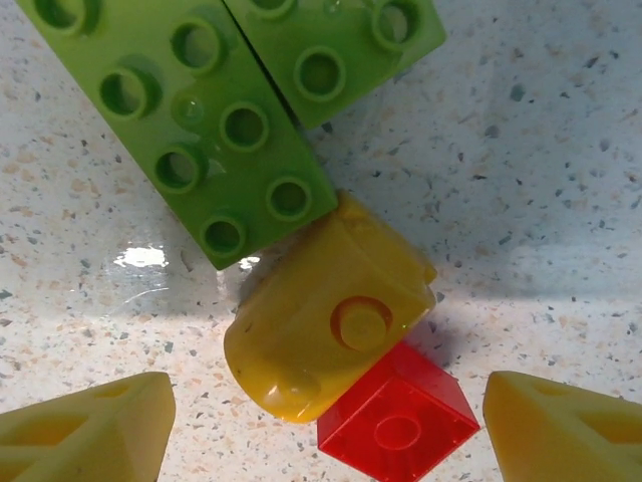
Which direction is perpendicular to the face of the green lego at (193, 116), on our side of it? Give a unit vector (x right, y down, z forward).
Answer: (0.01, 0.35, -0.94)
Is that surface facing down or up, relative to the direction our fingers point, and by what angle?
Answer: 5° up
